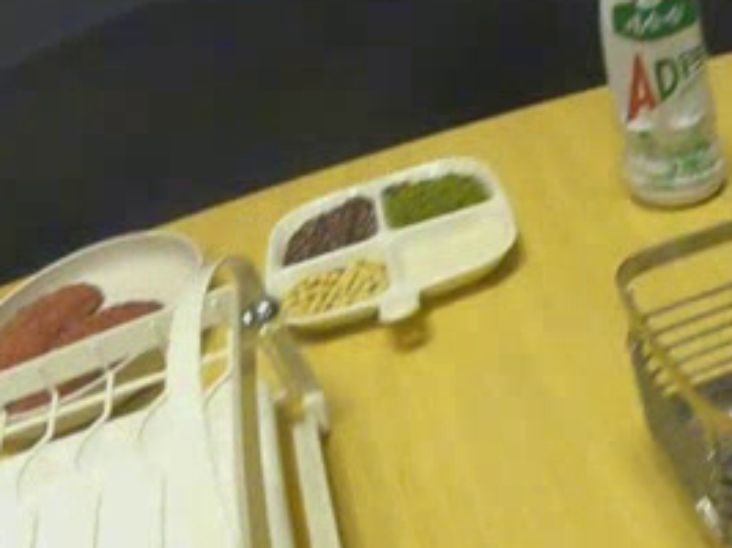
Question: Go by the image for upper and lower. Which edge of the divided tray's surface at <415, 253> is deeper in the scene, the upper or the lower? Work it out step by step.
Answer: Normal (right, down, forward): [-0.33, -0.77, -0.54]
Result: The upper edge

